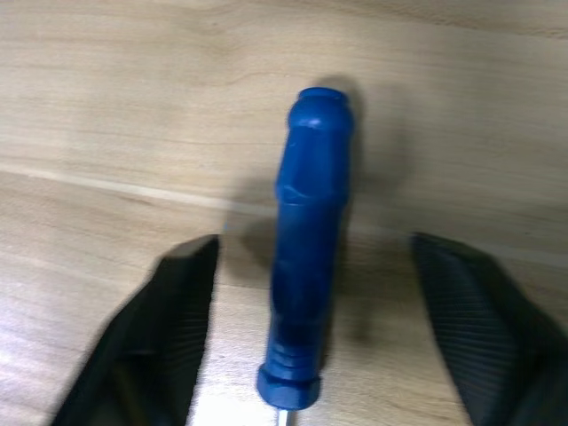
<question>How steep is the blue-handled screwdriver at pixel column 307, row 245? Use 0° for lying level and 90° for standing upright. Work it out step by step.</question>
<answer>Ends: upper column 326, row 87; lower column 286, row 413
Axis, lower to upper (right, down, forward): [0.12, -0.99, 0.05]
Up: [-0.15, -0.08, -0.99]
Result: 1°.</answer>
